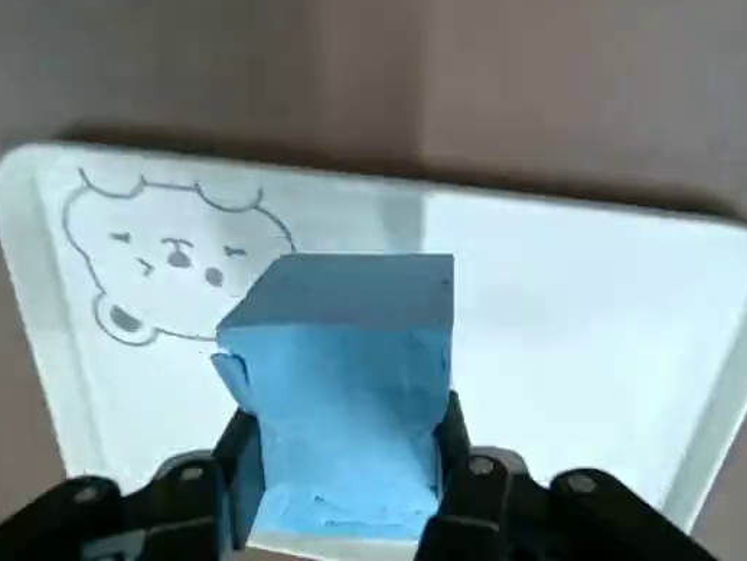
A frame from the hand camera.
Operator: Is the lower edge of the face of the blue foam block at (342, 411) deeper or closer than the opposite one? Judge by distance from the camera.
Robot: deeper
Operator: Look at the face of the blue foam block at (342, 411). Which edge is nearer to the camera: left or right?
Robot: right
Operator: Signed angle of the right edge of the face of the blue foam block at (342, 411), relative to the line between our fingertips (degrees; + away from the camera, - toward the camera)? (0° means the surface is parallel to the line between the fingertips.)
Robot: -3
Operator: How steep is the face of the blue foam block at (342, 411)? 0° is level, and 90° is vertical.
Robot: 8 degrees
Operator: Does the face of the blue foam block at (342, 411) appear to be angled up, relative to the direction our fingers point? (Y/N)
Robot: N
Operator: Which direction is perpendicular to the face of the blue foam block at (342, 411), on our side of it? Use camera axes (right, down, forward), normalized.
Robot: [-0.08, 0.43, -0.90]
